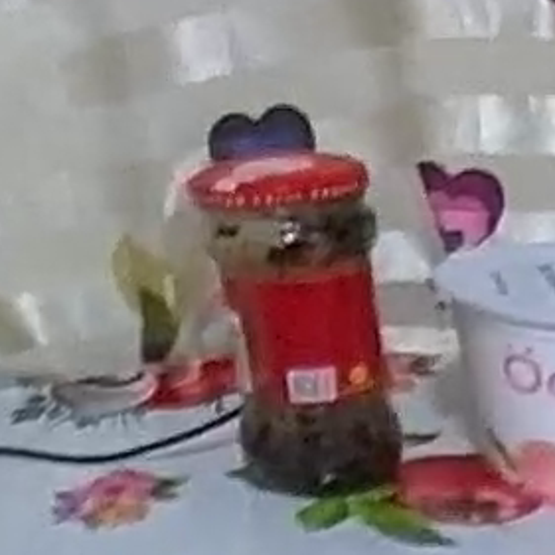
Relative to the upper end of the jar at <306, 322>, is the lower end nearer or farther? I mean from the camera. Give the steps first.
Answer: Ends: lower <328, 493>; upper <278, 155>
Axis, upper to lower (right, down, forward): [0.12, 0.95, 0.28]
Result: Farther
